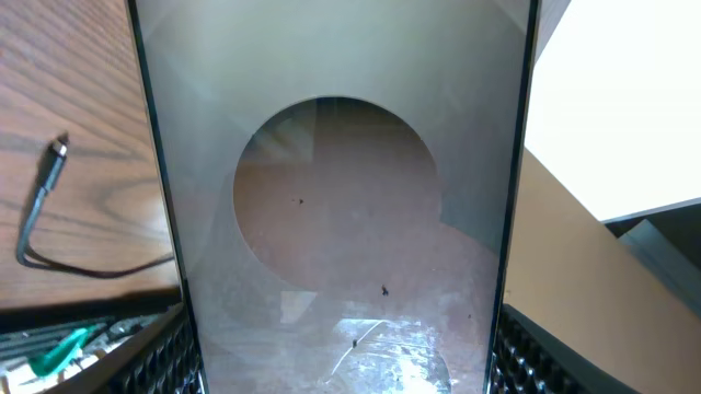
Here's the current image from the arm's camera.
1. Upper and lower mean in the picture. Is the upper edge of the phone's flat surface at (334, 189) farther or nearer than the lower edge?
nearer
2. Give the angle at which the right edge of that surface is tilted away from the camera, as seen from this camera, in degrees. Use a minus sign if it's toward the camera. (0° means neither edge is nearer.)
-3
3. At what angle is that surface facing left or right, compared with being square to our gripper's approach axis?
0 deg
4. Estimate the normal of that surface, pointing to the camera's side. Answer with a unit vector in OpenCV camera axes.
(-0.01, 0.31, -0.95)
